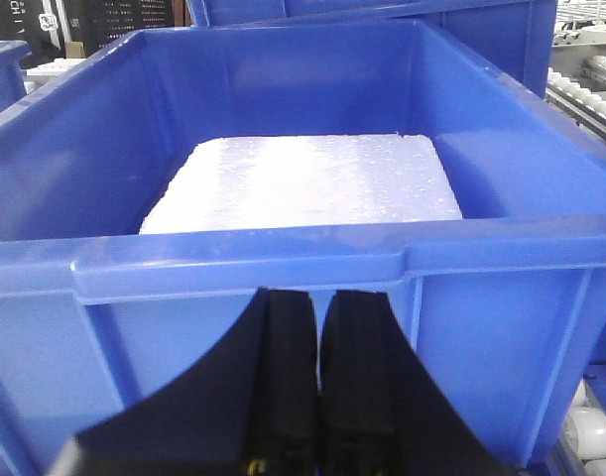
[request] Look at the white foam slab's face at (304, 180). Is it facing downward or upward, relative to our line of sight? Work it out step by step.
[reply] Normal (right, down, forward): (-0.04, -0.84, -0.54)
Result: up
